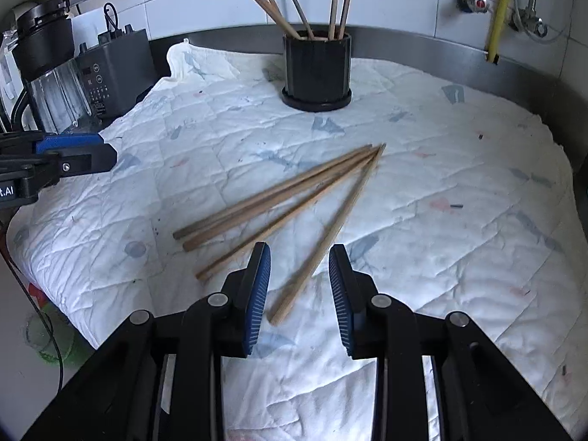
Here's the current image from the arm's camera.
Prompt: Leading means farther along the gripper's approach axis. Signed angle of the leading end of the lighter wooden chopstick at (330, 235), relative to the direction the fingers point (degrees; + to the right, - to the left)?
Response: 34

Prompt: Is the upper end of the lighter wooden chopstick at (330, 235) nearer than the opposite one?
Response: No.

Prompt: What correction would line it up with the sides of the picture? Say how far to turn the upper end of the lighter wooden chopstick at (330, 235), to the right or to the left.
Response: Turn it 32 degrees left.

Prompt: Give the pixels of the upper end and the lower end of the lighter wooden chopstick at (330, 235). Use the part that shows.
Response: (383, 143) and (271, 323)

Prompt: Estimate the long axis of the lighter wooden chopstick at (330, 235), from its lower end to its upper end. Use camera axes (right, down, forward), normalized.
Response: [0.52, -0.67, 0.53]

